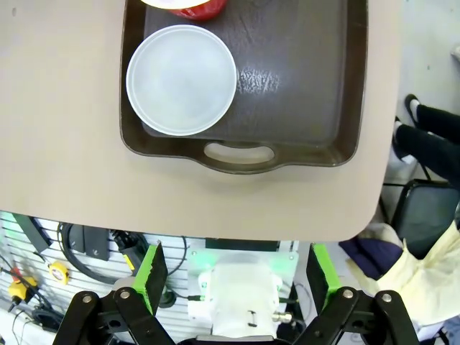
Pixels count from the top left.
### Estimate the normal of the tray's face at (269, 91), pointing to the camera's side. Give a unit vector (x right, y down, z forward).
[-0.01, 0.32, -0.95]

